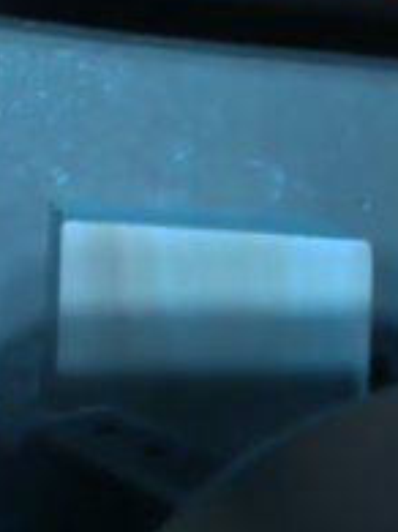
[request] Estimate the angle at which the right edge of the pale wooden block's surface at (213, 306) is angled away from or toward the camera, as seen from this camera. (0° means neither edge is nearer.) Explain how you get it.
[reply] Normal (right, down, forward): x=0.16, y=0.04, z=-0.99
Result: away by 10 degrees
